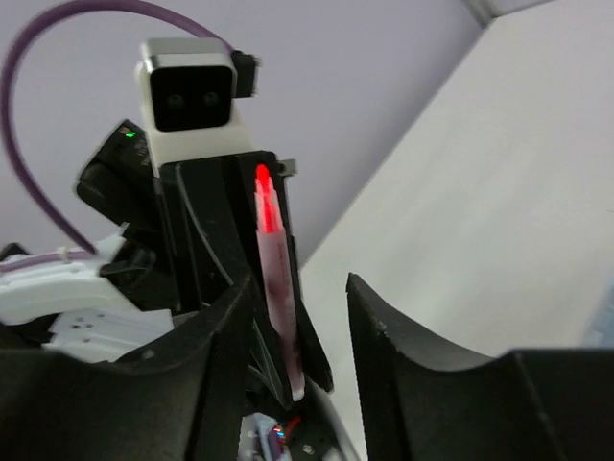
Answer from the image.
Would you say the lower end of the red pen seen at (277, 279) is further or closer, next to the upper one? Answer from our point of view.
Further
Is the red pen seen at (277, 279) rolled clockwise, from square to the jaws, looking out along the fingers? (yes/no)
No
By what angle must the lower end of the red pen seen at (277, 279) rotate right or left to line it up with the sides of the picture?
Turn it 9 degrees left
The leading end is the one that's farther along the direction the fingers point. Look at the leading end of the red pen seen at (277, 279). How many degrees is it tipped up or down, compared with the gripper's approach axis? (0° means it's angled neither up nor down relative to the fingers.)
51 degrees up
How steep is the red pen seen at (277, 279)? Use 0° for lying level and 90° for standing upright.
45 degrees
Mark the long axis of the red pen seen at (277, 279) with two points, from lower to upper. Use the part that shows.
(297, 400) and (259, 164)
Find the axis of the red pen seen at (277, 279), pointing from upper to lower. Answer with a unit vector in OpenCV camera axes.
x=0.14, y=0.97, z=0.18
